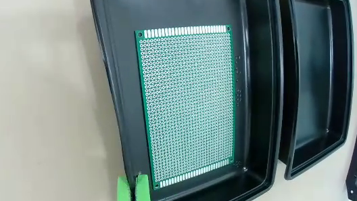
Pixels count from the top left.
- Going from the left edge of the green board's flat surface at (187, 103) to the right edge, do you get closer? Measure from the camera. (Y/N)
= N
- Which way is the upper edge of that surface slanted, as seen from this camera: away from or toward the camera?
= toward
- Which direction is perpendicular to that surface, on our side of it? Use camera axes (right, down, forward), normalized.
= (0.47, 0.18, -0.87)
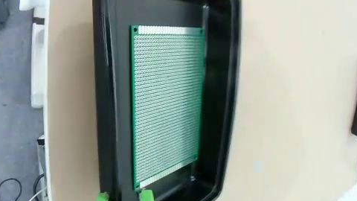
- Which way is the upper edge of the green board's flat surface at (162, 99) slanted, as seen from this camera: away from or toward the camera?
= toward
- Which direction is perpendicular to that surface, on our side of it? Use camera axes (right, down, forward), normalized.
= (0.77, 0.18, -0.61)
